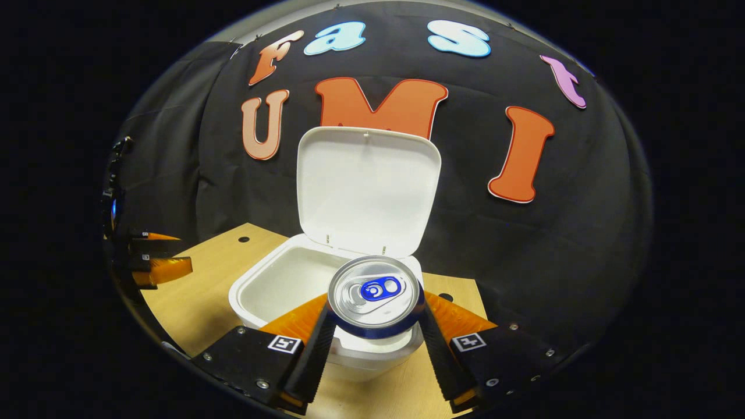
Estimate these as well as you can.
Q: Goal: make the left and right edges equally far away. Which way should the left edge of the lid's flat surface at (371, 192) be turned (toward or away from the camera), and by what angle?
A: Turn it toward the camera by 13°
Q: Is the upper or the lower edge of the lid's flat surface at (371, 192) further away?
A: Lower
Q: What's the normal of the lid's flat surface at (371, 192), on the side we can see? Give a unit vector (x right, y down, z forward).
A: [-0.20, 0.39, -0.90]
